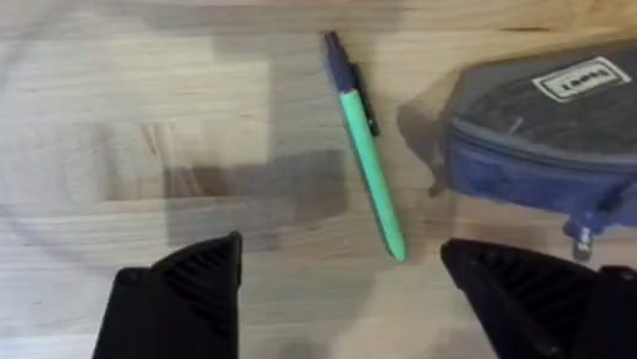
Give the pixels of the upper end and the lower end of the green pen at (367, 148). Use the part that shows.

(333, 30) and (399, 261)

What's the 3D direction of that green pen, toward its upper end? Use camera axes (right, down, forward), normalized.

[-0.30, -0.92, -0.24]

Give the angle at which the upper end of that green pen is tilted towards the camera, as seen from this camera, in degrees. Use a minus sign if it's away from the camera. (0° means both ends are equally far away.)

13

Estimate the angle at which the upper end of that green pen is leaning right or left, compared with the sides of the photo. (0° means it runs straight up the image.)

left by 16 deg

